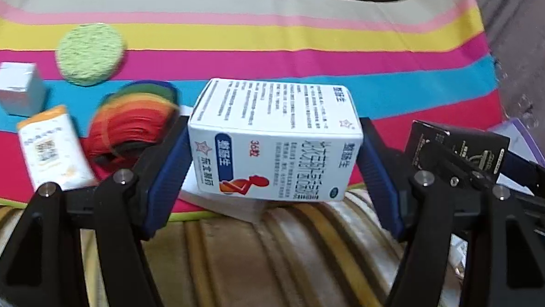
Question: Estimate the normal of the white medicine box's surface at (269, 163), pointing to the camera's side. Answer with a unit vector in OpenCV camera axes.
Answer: x=-0.04, y=0.67, z=-0.74

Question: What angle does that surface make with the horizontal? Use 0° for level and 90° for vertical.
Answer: 69°

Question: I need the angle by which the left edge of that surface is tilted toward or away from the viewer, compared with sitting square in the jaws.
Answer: Away by 2°

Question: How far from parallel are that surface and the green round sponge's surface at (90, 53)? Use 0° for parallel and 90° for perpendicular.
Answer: 67°

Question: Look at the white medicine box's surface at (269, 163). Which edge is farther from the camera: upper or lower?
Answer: Lower

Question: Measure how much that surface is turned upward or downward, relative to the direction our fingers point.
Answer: Down by 5°

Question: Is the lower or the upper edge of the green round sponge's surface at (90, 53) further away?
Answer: Upper

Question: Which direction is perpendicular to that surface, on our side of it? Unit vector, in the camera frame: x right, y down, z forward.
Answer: x=0.24, y=-0.40, z=-0.89

